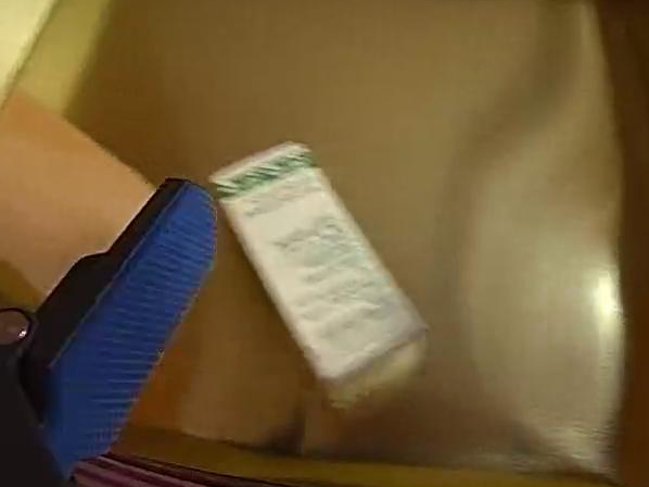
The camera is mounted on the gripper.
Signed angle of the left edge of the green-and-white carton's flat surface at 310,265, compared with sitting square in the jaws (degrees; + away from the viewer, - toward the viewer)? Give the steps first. Normal (right, down, forward): [0.01, -0.44, -0.90]
Line between the fingertips: [0.97, 0.05, -0.23]
Result: -11
